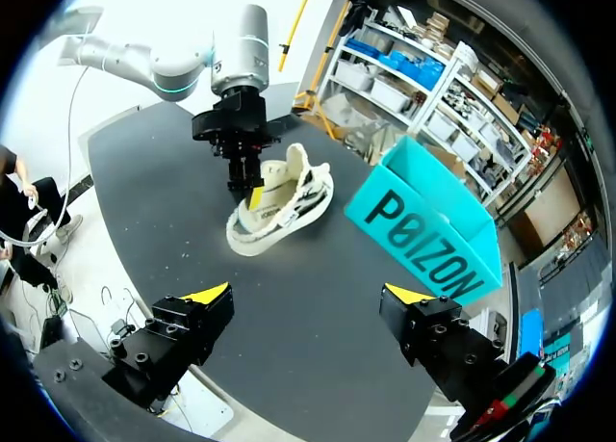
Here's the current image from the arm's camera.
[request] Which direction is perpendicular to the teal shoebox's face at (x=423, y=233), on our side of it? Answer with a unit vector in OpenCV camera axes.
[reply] (-0.60, 0.51, -0.62)
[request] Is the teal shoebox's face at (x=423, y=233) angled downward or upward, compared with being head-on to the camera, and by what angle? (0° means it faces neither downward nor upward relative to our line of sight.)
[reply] 34° downward
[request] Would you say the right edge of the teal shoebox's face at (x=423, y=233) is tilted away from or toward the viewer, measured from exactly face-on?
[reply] toward the viewer
